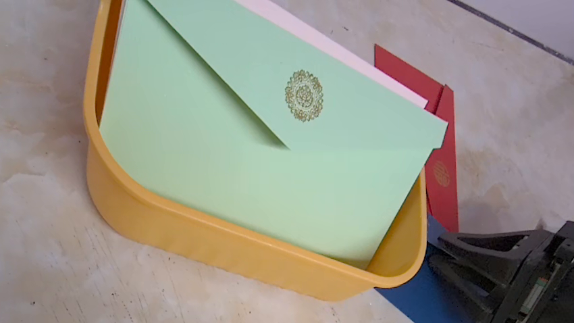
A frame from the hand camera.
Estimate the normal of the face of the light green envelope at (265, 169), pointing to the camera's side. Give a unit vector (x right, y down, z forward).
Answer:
(0.33, 0.23, -0.91)
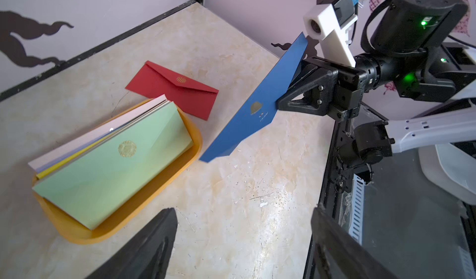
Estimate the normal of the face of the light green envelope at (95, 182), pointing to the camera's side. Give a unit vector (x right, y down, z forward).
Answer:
(0.77, 0.22, -0.60)
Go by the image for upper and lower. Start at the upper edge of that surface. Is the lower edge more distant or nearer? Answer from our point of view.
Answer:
more distant
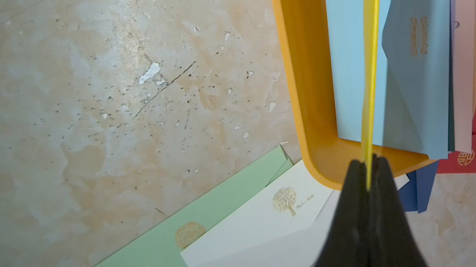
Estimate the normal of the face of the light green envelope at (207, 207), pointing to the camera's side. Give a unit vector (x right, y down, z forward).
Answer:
(-0.09, 0.51, -0.85)
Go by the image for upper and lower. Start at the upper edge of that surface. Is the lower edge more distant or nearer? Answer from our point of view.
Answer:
more distant
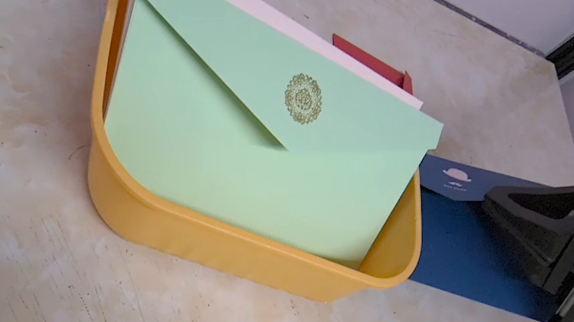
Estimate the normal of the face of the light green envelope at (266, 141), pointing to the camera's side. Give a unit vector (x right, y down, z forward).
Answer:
(0.30, 0.27, -0.92)
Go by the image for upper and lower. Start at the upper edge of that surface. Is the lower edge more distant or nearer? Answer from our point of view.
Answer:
more distant
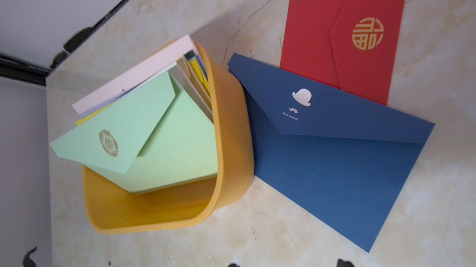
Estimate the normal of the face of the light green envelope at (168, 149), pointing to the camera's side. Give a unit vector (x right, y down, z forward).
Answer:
(-0.28, 0.68, -0.68)
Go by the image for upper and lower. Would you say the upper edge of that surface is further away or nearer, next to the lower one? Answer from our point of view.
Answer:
nearer
